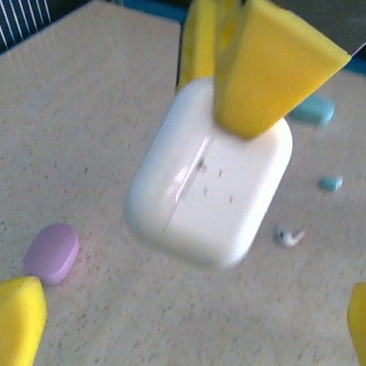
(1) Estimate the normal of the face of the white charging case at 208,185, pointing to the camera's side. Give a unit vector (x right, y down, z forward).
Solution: x=0.14, y=0.03, z=-0.99
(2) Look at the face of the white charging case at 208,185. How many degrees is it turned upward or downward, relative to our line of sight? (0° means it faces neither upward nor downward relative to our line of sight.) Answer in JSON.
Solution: {"direction": "down", "degrees": 2}
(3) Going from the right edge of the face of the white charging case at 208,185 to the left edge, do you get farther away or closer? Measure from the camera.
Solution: Closer.
